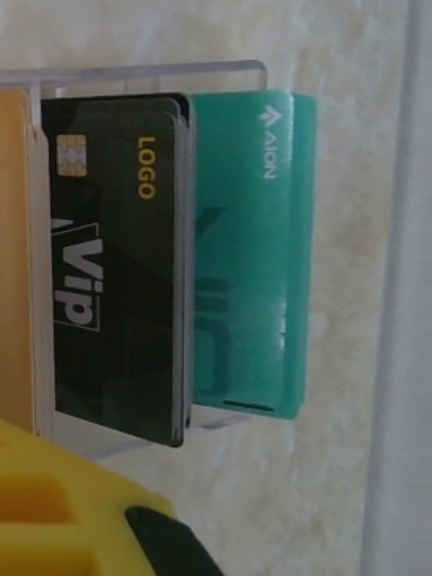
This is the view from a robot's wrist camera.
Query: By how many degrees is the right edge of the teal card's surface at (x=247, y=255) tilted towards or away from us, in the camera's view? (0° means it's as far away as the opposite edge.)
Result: Away by 4 degrees
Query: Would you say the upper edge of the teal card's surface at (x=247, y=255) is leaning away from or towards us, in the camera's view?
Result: Towards
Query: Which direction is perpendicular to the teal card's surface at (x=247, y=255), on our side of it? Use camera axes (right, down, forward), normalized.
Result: [0.03, 0.30, -0.95]
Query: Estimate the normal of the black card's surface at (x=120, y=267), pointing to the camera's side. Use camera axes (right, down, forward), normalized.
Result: [-0.26, 0.27, -0.93]
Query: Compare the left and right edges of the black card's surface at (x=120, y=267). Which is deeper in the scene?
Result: Left
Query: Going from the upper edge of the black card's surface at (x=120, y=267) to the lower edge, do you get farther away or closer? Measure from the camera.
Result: Farther away
